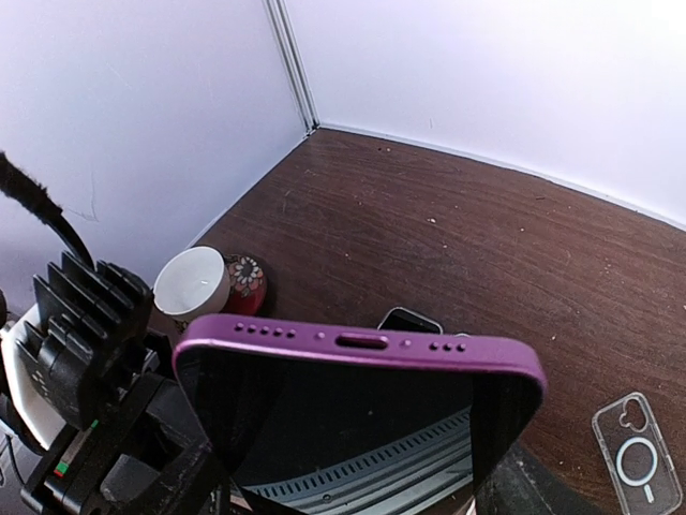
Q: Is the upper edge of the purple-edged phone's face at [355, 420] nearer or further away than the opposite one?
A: Nearer
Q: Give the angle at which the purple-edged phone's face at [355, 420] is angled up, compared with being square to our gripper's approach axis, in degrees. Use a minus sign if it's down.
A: -8
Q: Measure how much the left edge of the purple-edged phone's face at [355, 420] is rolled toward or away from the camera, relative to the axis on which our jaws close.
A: Away by 3 degrees
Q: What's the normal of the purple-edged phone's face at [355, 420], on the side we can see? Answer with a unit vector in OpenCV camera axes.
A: [-0.06, 0.52, -0.85]
